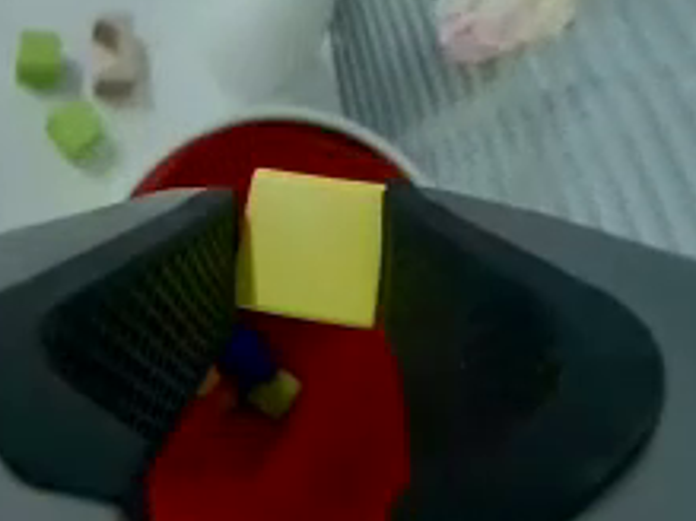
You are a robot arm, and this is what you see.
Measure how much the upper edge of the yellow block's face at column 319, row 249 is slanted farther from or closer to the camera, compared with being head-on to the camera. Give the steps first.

Normal (right, down, forward): x=0.04, y=0.37, z=-0.93
Result: closer by 21 degrees

